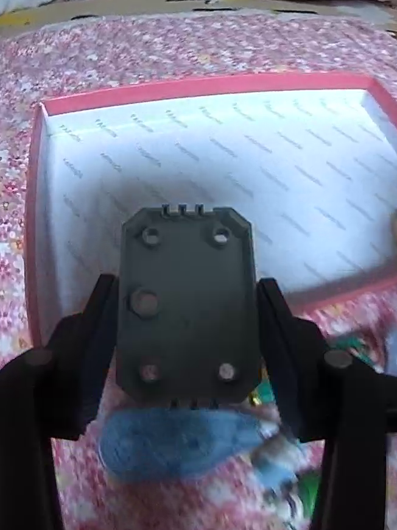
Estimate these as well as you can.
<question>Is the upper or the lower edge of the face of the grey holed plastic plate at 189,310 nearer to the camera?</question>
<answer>lower</answer>
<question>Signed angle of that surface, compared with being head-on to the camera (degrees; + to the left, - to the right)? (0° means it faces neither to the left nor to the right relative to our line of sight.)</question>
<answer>-2</answer>
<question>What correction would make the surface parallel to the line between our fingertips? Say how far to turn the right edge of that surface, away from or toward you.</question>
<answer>0 degrees</answer>
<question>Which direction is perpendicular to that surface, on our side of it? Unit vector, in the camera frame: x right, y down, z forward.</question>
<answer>x=0.06, y=-0.33, z=-0.94</answer>
